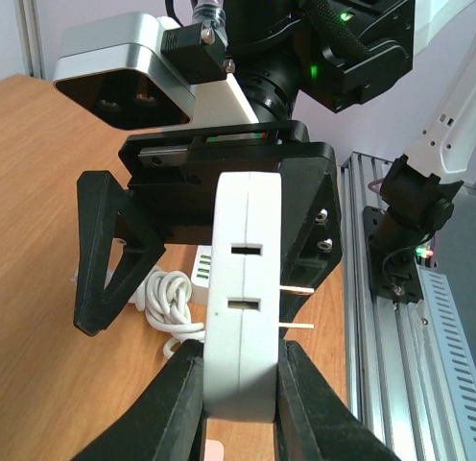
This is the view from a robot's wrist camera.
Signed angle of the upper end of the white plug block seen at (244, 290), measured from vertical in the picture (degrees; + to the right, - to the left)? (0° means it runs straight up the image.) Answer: 3
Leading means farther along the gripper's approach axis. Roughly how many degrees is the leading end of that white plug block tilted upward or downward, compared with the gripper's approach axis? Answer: 44 deg upward
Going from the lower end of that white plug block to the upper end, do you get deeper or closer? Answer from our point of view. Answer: Deeper
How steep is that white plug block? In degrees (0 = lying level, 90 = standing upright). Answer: 30 deg
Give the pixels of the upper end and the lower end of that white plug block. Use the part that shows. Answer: (249, 172) and (238, 420)
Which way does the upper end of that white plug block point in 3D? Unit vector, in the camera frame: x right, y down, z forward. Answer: [0.05, -0.94, 0.33]
